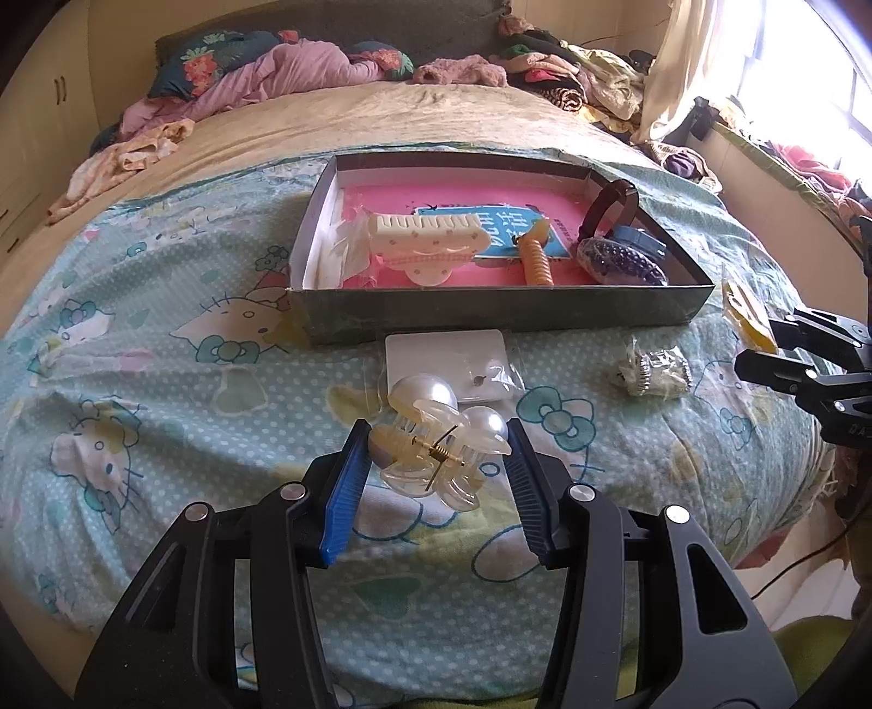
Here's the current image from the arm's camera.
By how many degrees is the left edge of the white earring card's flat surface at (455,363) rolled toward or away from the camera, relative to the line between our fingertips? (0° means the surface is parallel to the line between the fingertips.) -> Toward by 6°
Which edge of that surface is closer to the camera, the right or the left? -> Left
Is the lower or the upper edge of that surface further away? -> Upper
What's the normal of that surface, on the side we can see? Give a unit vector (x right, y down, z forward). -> x=0.12, y=-0.45, z=-0.88
